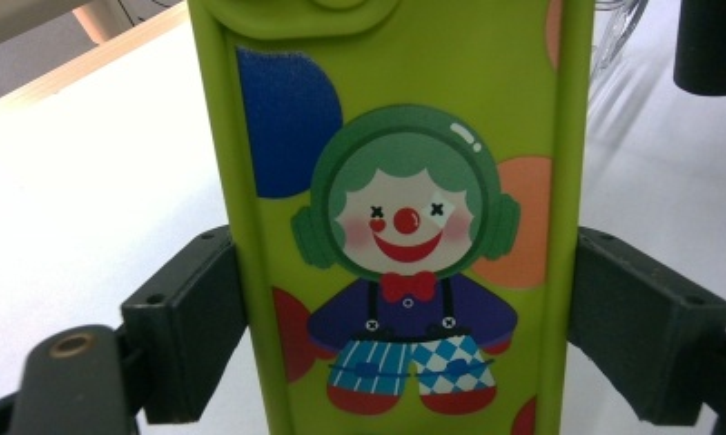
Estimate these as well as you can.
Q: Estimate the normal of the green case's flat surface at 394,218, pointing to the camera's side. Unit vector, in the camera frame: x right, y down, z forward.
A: (-0.01, 0.21, -0.98)
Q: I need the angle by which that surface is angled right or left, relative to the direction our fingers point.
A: 0°
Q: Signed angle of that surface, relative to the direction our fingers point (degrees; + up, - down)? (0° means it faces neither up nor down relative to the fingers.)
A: 5
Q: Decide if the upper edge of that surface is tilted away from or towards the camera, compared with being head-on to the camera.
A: Towards
